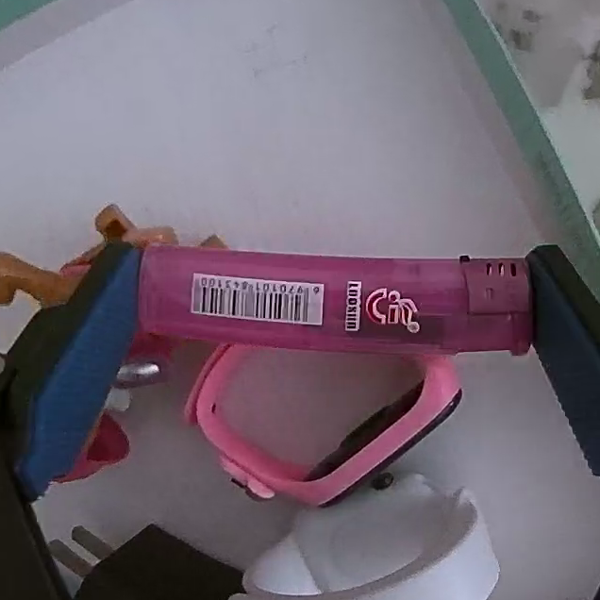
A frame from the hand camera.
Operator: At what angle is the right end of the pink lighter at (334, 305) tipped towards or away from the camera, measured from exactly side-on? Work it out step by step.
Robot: Ends: right (532, 306); left (138, 288)
Axis, left to right (right, down, forward): (0.99, 0.06, -0.14)
Result: towards by 5 degrees
